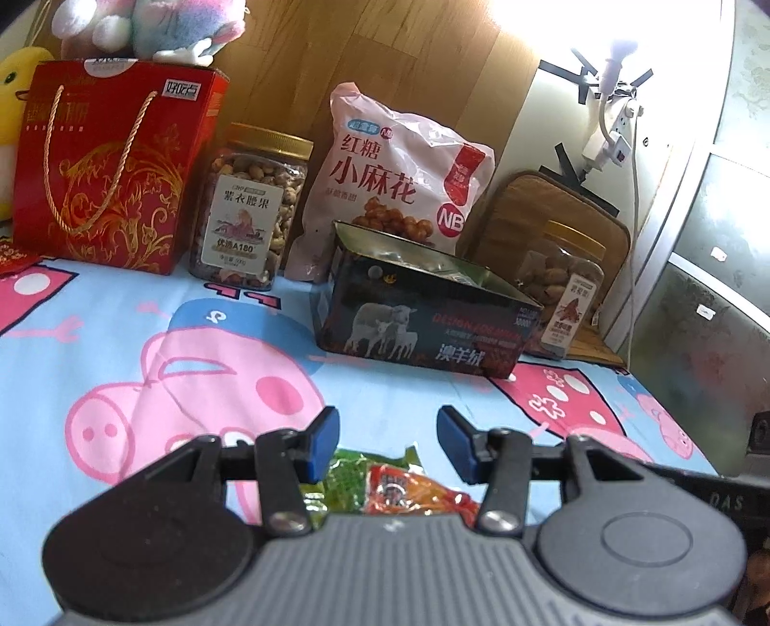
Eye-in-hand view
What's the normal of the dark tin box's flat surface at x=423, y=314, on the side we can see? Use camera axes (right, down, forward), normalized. (0.24, 0.43, -0.87)
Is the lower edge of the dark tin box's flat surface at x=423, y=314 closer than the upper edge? nope
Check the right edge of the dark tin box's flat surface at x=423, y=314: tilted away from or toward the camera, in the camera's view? away from the camera
